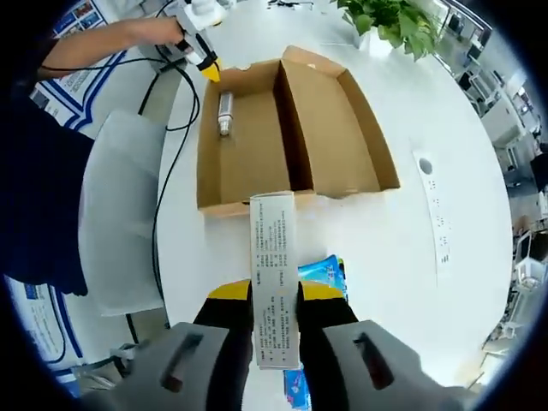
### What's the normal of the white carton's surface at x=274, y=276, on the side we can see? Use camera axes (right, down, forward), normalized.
x=-0.08, y=-0.27, z=-0.96

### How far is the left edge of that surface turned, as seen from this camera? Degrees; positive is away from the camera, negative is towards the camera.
5

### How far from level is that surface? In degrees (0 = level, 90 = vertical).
4°.

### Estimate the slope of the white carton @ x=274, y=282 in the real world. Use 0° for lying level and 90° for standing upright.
3°.

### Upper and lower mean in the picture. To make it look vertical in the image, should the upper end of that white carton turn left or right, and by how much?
Turn it right by 2°.

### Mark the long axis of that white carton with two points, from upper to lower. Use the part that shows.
x=271, y=192 and x=277, y=369

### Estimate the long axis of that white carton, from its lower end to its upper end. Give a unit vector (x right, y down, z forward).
x=-0.03, y=-0.96, z=0.27

